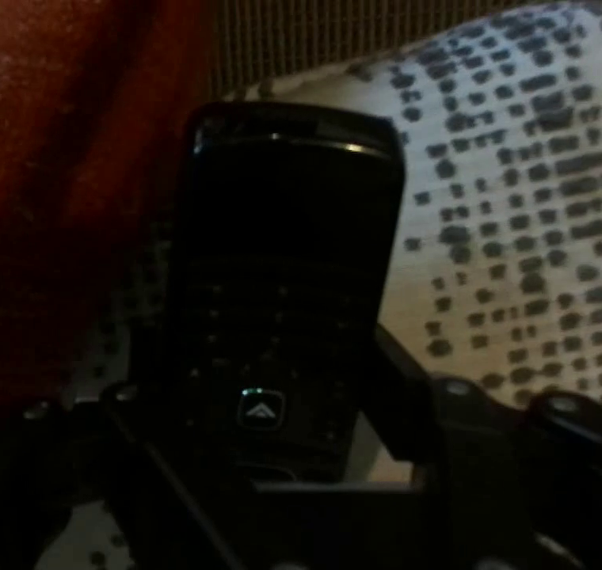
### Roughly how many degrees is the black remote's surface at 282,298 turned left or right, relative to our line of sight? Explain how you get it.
Normal (right, down, forward): x=0.21, y=0.23, z=-0.95
Result: Right by 11 degrees

